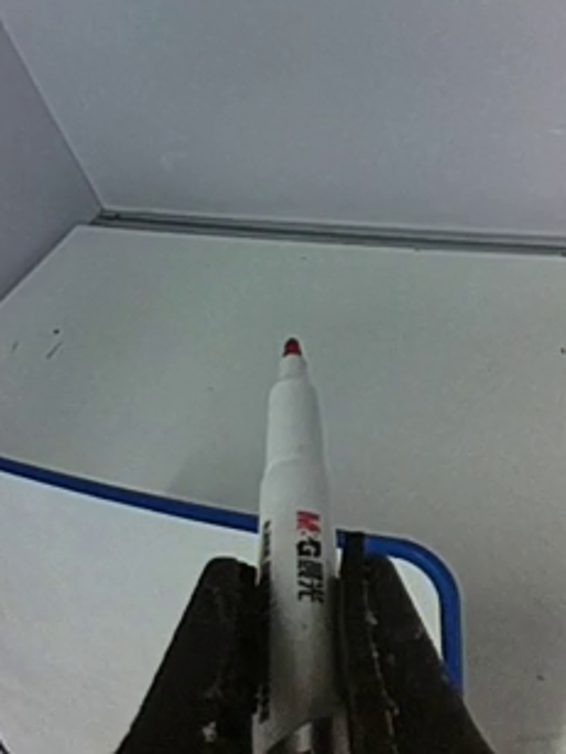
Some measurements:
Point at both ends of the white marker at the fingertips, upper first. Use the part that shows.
column 297, row 339 and column 298, row 753

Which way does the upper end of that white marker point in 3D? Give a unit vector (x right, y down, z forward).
(0.01, -0.56, 0.83)

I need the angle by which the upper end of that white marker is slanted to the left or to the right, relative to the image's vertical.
0 deg

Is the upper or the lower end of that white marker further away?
Upper

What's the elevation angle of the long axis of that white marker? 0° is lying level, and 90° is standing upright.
9 deg

